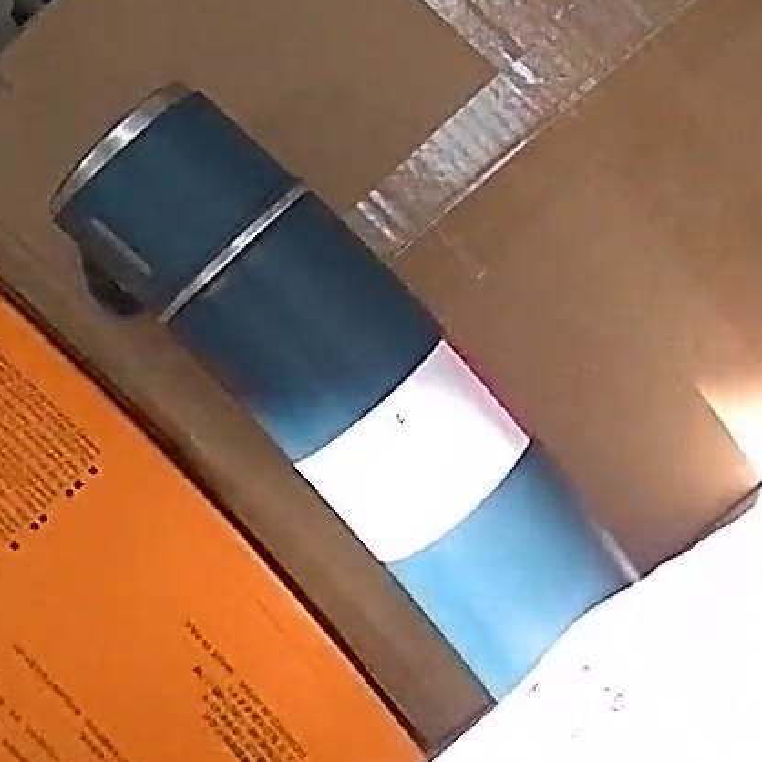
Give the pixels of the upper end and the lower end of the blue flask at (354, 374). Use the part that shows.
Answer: (110, 131) and (569, 643)
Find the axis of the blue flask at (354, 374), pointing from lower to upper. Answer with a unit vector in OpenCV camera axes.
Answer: [-0.65, -0.75, -0.11]
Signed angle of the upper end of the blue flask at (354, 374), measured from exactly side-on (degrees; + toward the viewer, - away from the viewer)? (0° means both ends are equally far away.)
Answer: 6
